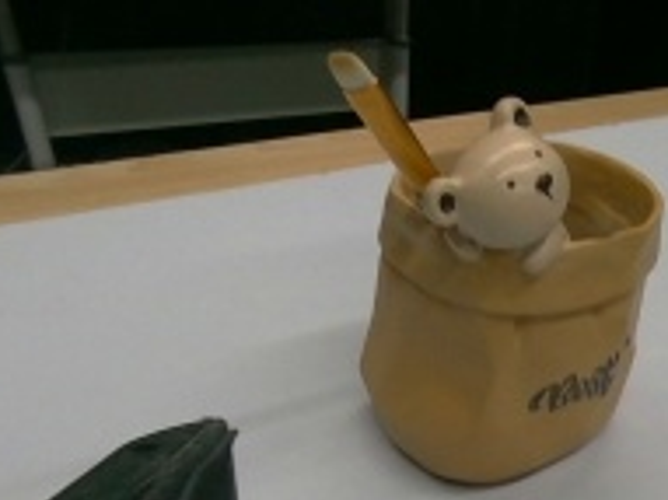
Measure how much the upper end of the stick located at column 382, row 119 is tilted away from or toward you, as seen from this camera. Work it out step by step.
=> Ends: upper column 335, row 50; lower column 426, row 183
Axis, lower to upper (right, down, forward): (-0.46, -0.43, -0.78)
Result: 47 degrees toward
